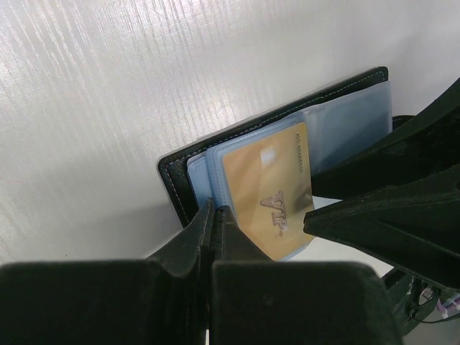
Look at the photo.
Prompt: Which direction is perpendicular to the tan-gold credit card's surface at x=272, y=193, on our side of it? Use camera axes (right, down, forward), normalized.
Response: [0.46, 0.30, -0.84]

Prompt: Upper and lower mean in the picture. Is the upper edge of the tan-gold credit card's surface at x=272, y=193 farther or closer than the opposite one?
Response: closer

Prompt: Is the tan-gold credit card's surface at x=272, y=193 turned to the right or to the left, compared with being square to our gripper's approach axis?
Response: right

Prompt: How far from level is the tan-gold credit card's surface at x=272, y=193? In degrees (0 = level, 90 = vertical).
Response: 1°

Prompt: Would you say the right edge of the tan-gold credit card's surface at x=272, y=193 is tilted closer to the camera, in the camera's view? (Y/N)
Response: N

